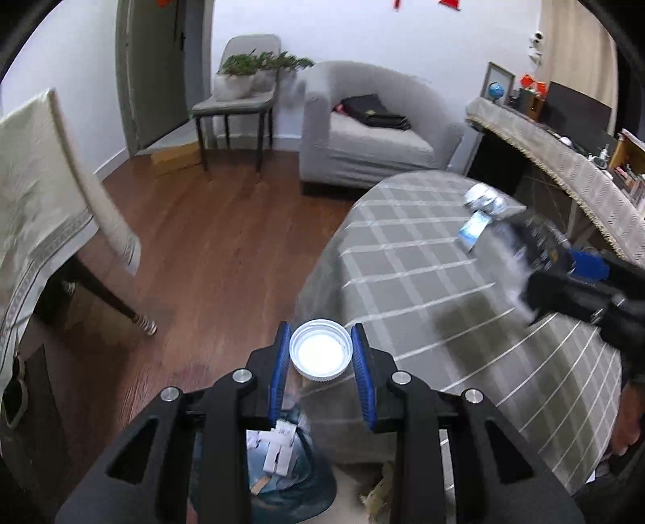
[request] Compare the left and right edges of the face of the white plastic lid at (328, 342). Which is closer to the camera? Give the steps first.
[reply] Normal (right, down, forward): [0.15, -0.63, -0.76]
Result: left
